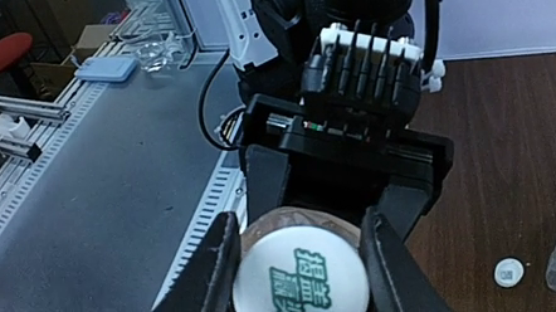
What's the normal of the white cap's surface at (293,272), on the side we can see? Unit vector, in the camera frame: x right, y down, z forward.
x=-0.10, y=-0.30, z=-0.95
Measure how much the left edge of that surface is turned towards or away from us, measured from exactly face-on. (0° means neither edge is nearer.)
4° away from us
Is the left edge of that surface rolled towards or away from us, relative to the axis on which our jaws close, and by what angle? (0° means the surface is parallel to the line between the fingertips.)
3° away from us
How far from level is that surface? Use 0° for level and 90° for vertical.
24°
